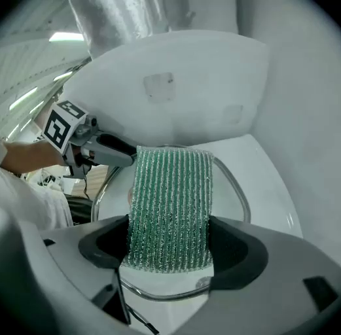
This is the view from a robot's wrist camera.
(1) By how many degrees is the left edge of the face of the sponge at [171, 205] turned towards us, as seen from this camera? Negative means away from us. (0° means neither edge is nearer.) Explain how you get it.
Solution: Normal (right, down, forward): [0.11, -0.34, -0.94]
Result: 7
